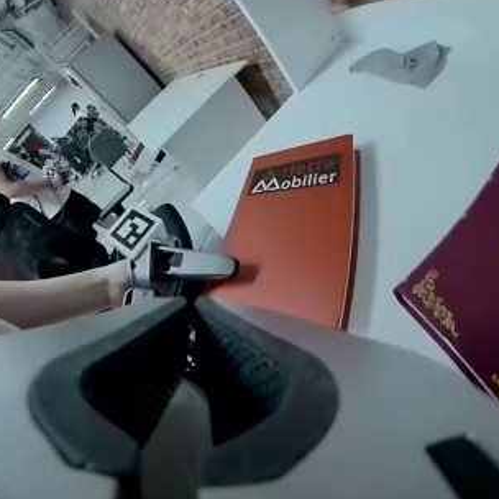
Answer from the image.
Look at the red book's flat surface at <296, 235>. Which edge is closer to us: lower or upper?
lower

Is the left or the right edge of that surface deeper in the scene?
left

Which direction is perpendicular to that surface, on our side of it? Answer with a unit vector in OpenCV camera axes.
[-0.50, -0.44, -0.74]

